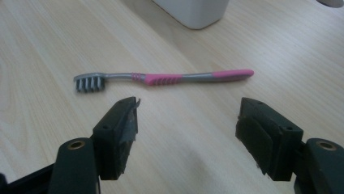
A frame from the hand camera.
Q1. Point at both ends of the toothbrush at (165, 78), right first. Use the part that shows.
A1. (253, 77) and (74, 79)

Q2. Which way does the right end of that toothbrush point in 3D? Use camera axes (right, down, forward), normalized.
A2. (1.00, -0.02, 0.08)

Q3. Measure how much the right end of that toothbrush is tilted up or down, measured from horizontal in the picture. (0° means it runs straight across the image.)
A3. 1° up.

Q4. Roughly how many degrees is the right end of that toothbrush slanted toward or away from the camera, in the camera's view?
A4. 3° away from the camera.

